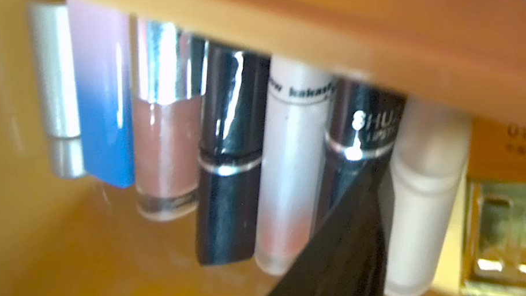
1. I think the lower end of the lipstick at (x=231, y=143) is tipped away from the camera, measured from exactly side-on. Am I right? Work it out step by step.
Ends: lower (x=226, y=265); upper (x=236, y=39)
Axis, upper to lower (right, down, forward): (0.02, 0.79, 0.61)
Result: yes
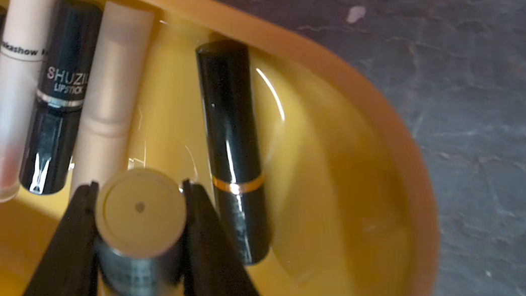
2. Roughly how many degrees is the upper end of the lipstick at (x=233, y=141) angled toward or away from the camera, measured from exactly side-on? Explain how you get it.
Ends: upper (x=220, y=40); lower (x=248, y=265)
Axis, lower to upper (right, down, forward): (-0.06, -0.89, -0.45)
Result: toward by 28°
